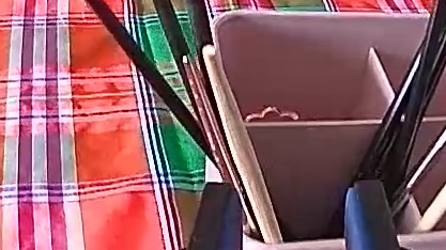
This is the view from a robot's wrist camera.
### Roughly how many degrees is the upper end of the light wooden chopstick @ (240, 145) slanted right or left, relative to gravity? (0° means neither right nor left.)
left by 22 degrees

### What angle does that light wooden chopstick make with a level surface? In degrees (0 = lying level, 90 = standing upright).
68 degrees

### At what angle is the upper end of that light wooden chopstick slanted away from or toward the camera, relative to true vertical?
away by 4 degrees

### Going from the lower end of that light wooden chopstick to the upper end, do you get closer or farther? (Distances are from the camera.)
closer

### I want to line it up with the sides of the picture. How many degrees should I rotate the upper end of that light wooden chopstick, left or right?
turn it right by 20 degrees

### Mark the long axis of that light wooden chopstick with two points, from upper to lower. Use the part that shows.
(205, 45) and (276, 244)

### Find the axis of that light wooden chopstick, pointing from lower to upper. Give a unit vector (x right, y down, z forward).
[-0.27, -0.76, -0.59]

